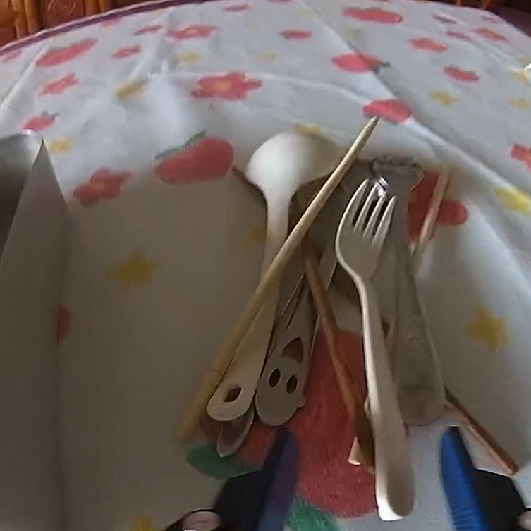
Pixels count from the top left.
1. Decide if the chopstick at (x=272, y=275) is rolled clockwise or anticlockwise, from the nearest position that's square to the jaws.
clockwise
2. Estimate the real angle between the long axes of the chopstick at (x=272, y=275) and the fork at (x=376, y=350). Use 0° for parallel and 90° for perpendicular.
31°
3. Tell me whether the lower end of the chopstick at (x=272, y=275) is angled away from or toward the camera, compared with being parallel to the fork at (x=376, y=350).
away
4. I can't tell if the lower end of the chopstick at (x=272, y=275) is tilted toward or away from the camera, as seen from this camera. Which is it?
toward
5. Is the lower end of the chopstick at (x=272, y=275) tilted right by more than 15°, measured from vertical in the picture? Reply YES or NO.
NO
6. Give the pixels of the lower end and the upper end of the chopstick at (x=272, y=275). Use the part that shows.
(x=179, y=439) and (x=378, y=118)
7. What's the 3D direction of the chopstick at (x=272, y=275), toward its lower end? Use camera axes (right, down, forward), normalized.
x=-0.48, y=0.76, z=-0.43
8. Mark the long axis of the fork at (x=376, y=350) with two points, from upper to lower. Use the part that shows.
(x=351, y=182) and (x=400, y=518)
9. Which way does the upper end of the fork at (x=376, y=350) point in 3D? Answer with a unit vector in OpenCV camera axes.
x=0.06, y=-0.65, z=0.75
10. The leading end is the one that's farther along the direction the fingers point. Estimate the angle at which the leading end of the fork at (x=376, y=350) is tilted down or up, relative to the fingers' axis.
up by 34°
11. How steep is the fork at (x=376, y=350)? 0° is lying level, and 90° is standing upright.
8°
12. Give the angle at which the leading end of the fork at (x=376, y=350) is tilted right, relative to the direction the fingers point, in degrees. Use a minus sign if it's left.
-7
